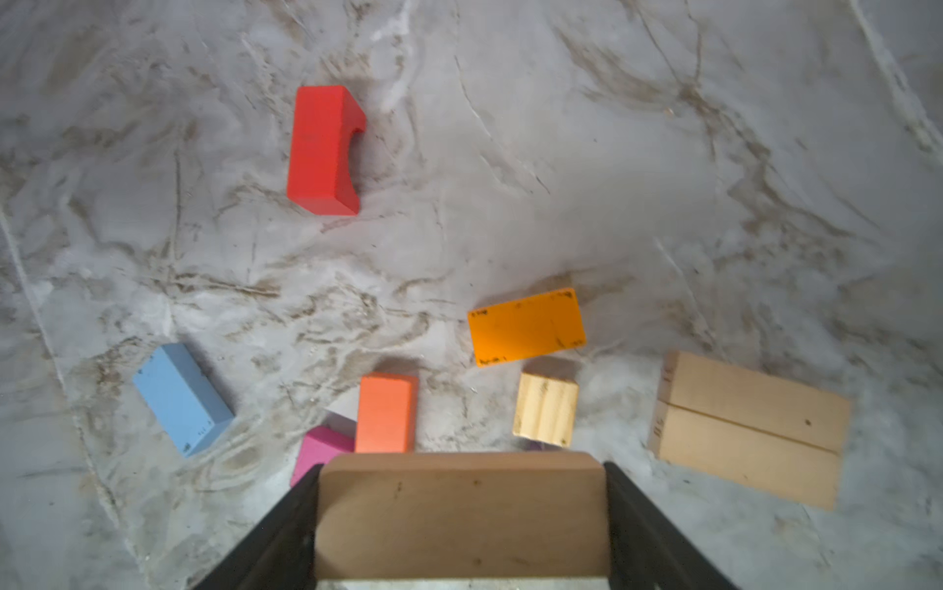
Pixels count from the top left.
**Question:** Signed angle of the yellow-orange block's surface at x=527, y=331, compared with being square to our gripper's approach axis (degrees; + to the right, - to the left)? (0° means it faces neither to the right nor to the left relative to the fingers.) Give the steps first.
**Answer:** Normal (right, down, forward): x=-0.12, y=-0.07, z=-0.99
Fingers: x=-0.03, y=-0.46, z=0.89
Result: -10

